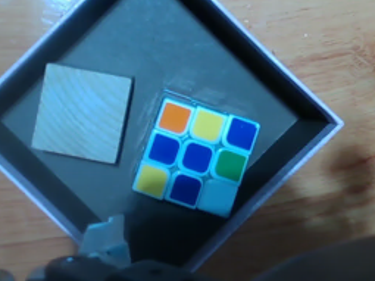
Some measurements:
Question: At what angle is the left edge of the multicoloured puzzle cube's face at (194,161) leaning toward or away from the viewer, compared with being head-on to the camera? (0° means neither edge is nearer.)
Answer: 5° toward.

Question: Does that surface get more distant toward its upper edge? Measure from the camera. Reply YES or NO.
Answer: NO

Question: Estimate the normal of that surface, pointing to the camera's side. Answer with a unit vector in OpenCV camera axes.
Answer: (0.07, 0.12, -0.99)

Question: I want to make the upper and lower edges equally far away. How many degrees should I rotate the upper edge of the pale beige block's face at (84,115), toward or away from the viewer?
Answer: Turn it 5° away from the viewer.

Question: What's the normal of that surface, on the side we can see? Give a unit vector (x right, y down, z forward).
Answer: (0.08, 0.13, -0.99)

